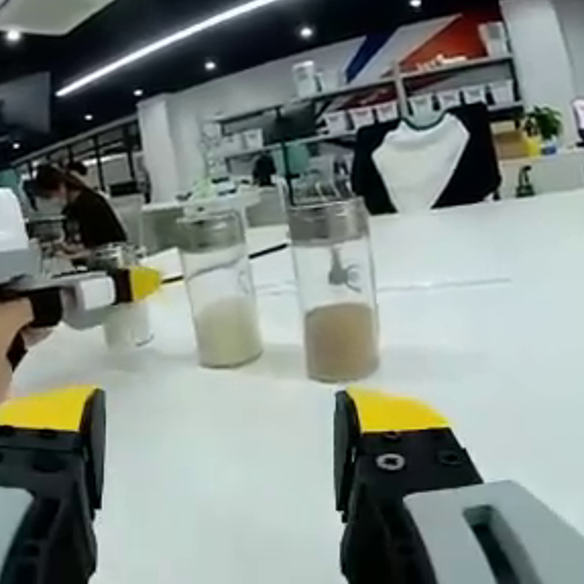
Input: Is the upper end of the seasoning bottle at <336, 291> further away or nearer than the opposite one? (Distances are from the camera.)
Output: Nearer
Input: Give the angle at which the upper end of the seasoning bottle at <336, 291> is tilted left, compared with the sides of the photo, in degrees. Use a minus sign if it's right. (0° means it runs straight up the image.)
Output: 6
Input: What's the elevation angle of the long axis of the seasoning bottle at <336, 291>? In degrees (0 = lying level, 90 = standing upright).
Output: 89 degrees
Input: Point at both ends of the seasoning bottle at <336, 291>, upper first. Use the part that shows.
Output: <325, 202> and <344, 381>
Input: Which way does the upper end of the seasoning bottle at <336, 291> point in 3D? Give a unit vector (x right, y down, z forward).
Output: [-0.13, -0.96, -0.26]
